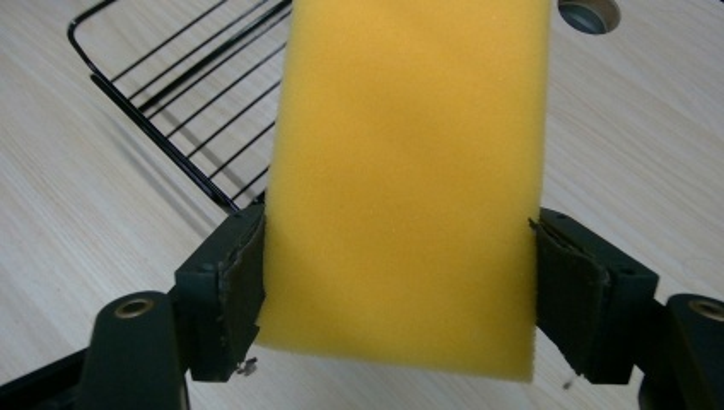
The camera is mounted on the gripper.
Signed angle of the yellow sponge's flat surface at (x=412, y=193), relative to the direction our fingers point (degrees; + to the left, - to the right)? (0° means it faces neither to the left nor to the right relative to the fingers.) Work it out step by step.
Normal (right, down, forward): x=-0.05, y=-0.06, z=-1.00
Fingers: x=-0.01, y=-0.31, z=0.95
Result: 4
